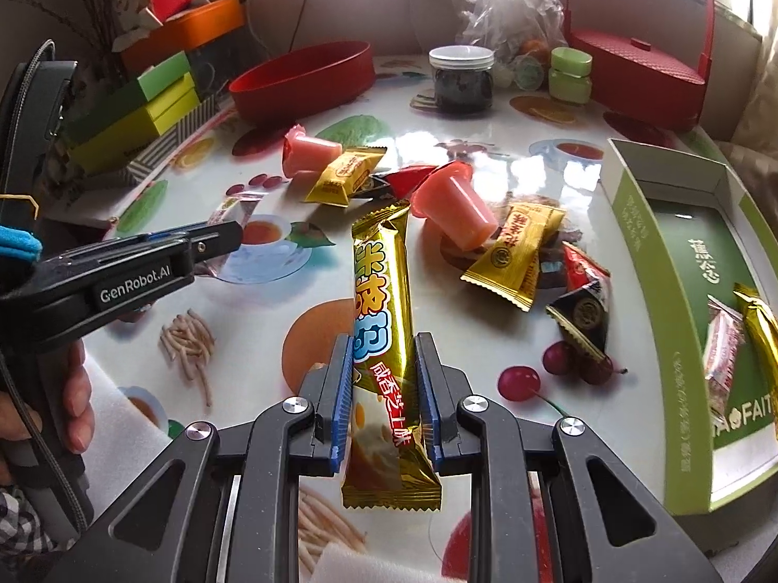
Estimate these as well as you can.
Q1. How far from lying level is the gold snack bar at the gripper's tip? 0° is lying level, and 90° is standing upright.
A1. 4 degrees

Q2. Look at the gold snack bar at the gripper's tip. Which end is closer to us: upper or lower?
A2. the lower end

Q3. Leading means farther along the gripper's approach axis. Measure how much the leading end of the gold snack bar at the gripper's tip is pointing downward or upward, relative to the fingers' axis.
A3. 39 degrees upward

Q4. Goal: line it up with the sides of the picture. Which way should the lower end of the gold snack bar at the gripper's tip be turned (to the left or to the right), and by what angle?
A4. turn it 2 degrees to the left

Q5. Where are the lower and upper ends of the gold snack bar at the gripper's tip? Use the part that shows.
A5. <389, 512> and <378, 201>

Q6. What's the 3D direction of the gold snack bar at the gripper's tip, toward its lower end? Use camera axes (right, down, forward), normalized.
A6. (0.04, 0.86, -0.50)

